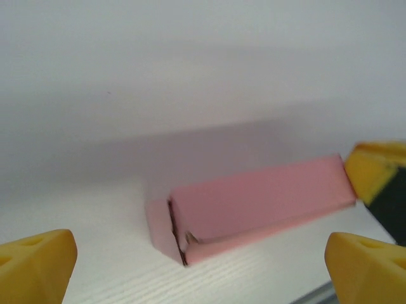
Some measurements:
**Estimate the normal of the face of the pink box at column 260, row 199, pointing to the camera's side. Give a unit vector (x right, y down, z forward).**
[0.24, -0.45, -0.86]

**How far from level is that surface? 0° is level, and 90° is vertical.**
19 degrees

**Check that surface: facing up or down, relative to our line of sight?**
up

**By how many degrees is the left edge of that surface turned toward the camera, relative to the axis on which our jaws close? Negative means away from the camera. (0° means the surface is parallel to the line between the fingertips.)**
14

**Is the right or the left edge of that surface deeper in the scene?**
the right edge

